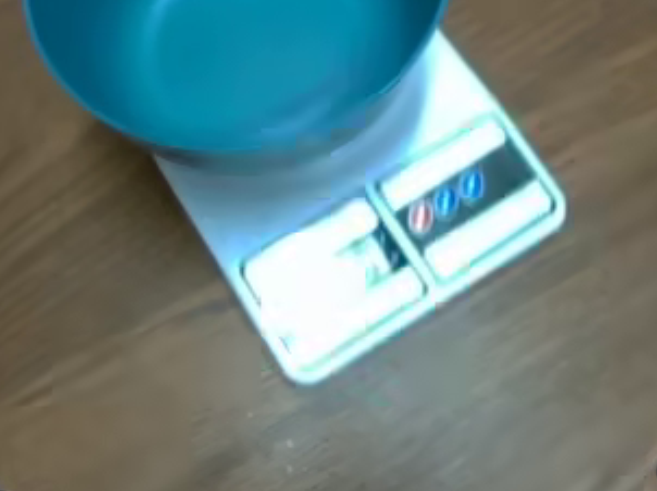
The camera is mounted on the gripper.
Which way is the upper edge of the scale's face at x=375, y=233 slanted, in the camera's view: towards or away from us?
away
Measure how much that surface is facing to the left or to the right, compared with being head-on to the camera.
5° right
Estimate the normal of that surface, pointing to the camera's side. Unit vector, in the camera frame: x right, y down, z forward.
(0.02, -0.21, -0.98)
